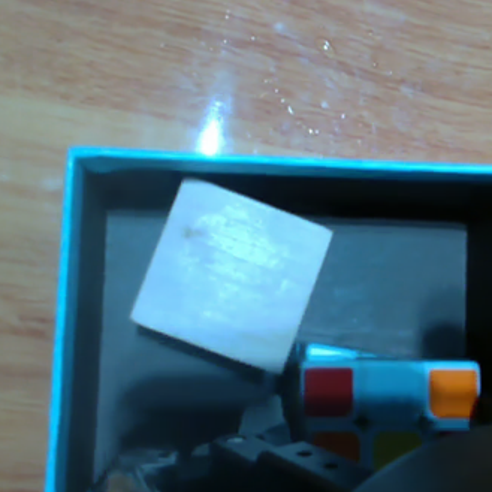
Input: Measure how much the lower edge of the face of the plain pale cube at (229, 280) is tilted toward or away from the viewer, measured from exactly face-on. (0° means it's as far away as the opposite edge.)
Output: Toward the viewer by 3 degrees.
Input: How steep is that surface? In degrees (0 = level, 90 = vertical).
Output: 3 degrees.
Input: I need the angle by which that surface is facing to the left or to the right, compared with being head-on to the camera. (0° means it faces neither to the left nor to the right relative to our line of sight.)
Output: To the right by 3 degrees.
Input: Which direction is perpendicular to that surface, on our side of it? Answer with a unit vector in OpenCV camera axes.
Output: (0.08, -0.10, -0.99)
